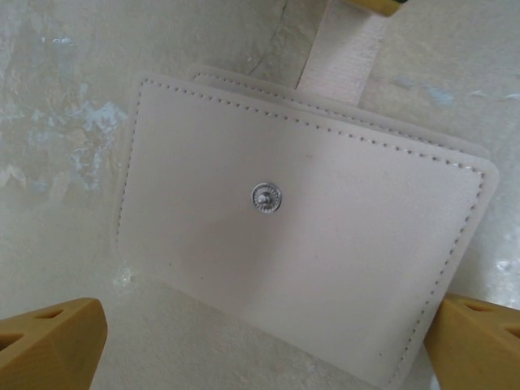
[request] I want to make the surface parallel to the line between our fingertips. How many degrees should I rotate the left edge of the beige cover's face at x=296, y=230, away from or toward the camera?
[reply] Turn it 18 degrees toward the camera
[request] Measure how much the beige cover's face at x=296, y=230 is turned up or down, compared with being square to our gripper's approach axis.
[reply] 15 degrees up
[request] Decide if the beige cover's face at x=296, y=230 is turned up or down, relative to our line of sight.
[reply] Down
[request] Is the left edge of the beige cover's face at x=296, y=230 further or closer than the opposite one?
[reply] Further
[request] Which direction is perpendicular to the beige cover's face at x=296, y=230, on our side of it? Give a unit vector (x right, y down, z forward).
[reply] (-0.30, 0.18, -0.94)
